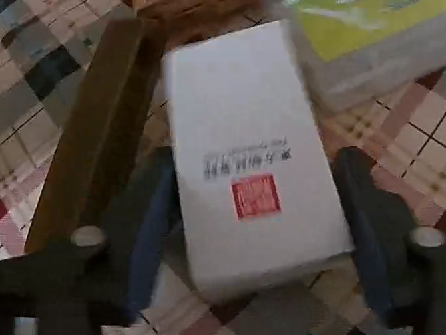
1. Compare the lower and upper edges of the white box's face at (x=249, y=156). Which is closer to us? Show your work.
Normal (right, down, forward): [-0.22, -0.33, -0.92]
Result: The lower edge.
